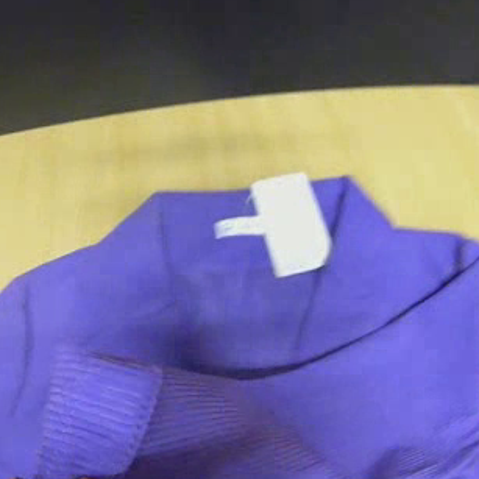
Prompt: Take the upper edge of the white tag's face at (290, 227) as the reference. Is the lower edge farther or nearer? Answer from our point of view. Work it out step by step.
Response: Normal (right, down, forward): (-0.03, -0.41, -0.91)
Result: Nearer.

